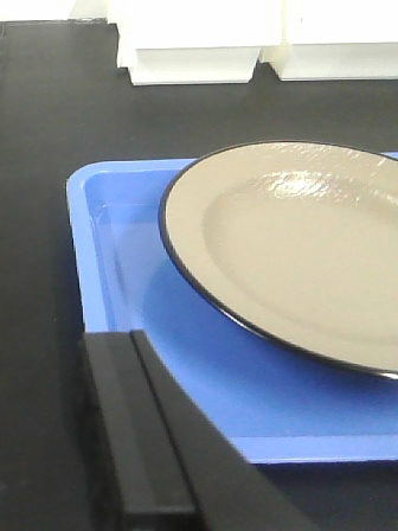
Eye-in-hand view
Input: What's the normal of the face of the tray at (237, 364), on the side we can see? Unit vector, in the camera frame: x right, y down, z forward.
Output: [0.17, -0.74, -0.65]
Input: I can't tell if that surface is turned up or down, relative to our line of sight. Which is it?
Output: Up.
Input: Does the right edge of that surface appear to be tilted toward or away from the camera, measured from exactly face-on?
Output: Away from the camera.
